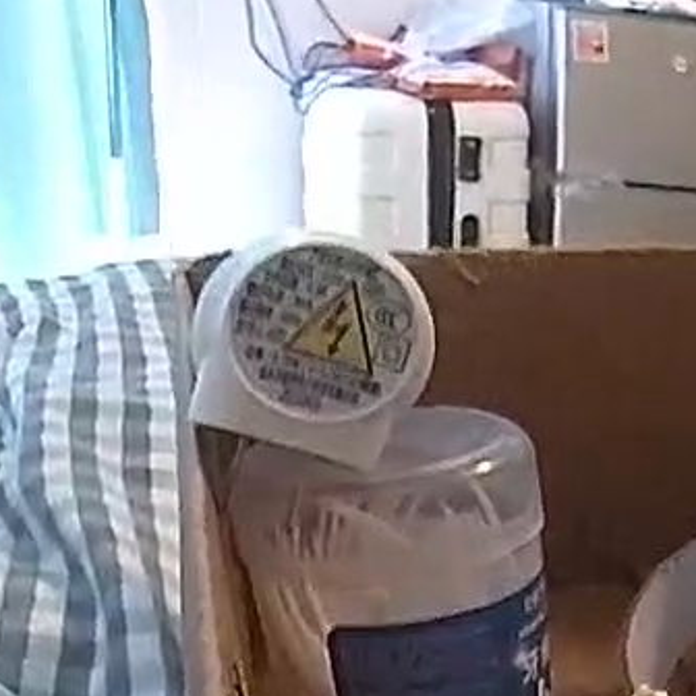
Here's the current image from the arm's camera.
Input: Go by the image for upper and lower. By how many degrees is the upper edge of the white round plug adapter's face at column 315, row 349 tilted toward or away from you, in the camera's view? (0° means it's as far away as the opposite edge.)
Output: 4 deg away from me.
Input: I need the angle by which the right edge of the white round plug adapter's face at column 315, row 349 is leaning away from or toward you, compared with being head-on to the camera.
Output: 8 deg away from me.
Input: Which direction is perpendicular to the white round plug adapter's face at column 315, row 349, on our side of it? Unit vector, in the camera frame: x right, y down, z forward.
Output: [0.15, -0.07, -0.99]
